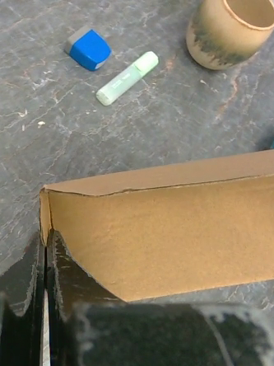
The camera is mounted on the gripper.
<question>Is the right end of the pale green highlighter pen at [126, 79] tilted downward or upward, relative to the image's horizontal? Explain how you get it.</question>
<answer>Ends: right [156, 55]; left [99, 101]
Result: Up.</answer>
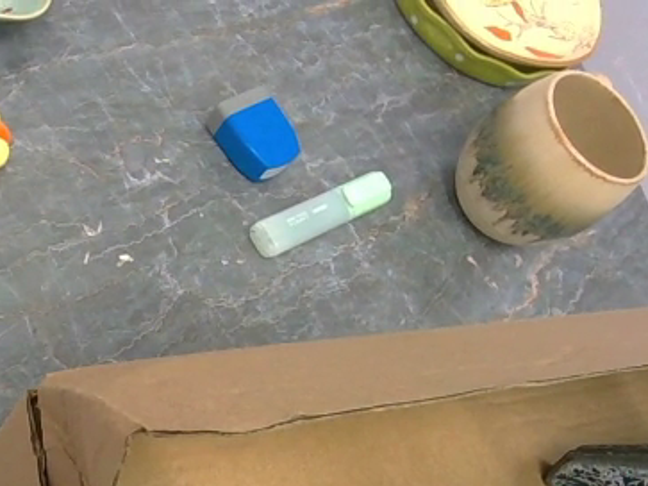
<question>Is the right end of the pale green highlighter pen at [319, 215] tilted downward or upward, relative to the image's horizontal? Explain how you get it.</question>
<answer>Ends: right [390, 183]; left [253, 245]
Result: Up.</answer>
